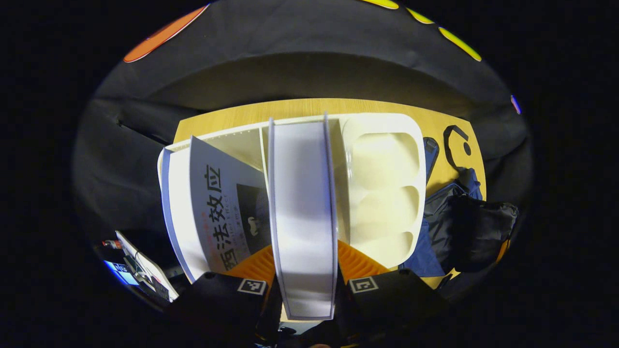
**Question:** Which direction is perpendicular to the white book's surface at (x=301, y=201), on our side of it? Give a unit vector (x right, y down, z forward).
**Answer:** x=0.04, y=-0.19, z=-0.98

